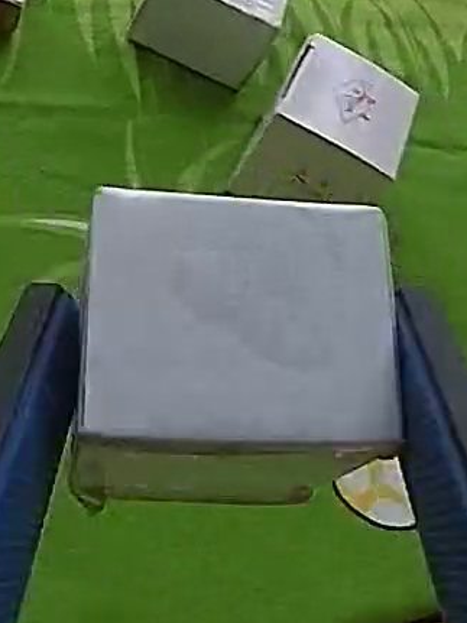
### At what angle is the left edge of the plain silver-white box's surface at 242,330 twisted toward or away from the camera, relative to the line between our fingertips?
10° toward the camera

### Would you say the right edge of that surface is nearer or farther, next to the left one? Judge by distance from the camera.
farther

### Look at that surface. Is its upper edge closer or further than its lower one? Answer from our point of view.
further

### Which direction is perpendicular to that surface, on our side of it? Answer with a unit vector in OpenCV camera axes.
(0.19, -0.25, -0.95)

